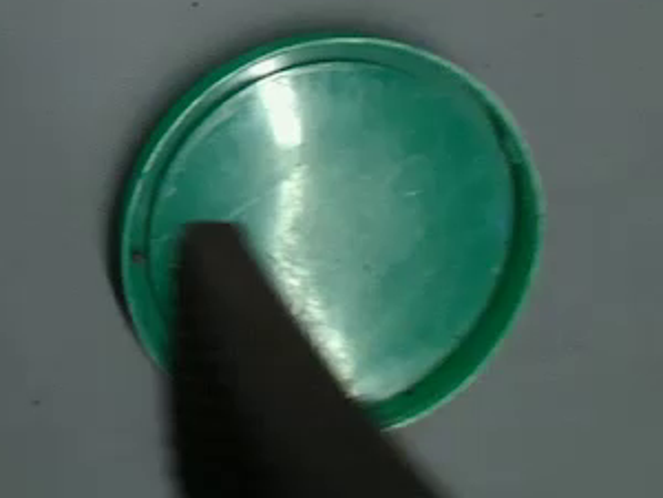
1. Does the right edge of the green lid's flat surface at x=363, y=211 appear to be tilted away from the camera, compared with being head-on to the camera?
Yes
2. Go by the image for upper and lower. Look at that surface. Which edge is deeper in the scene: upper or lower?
Lower
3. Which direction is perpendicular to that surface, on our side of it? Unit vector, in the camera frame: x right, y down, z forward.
(0.36, 0.39, -0.85)
